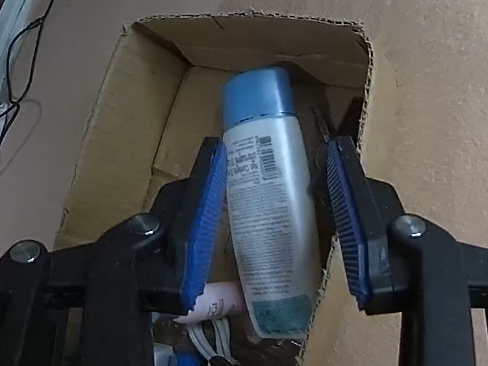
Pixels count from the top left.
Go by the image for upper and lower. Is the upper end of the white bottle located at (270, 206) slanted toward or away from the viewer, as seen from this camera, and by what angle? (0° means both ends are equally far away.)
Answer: 3° away
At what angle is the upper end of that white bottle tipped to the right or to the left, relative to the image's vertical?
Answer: 8° left
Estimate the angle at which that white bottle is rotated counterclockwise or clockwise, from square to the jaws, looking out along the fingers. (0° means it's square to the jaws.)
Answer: 11° CCW
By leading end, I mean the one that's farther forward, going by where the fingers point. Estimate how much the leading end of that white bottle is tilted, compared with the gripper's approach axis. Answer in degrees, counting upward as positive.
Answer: 50
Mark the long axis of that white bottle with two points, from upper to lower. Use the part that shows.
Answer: (251, 69) and (291, 341)
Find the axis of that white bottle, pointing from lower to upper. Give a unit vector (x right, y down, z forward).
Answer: x=-0.12, y=-0.99, z=0.11
